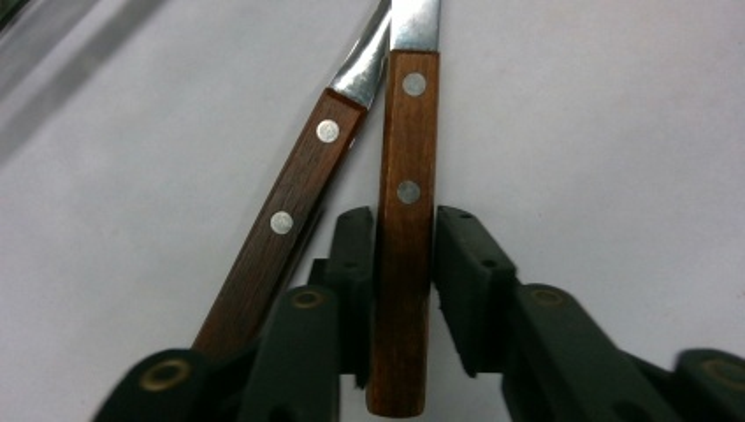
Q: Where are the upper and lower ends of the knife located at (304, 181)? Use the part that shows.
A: (394, 4) and (215, 360)
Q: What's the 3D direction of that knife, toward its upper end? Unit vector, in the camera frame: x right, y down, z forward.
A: (0.45, -0.89, 0.02)
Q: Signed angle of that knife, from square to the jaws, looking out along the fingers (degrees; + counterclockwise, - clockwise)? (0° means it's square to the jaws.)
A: -28
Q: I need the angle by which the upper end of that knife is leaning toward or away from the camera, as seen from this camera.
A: 1° away
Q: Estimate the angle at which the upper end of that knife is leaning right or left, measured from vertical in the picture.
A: 27° right
